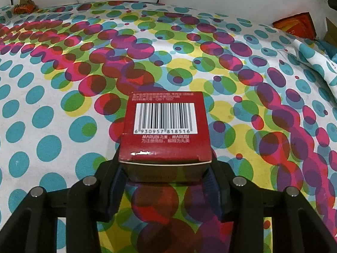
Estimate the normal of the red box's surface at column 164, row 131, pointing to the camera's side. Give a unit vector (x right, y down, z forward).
(0.00, -0.50, -0.87)

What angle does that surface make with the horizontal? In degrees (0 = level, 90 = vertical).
3 degrees

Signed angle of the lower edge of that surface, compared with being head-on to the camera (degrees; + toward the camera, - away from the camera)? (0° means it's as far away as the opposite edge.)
28

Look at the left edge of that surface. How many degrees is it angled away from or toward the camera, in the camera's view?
1 degree away

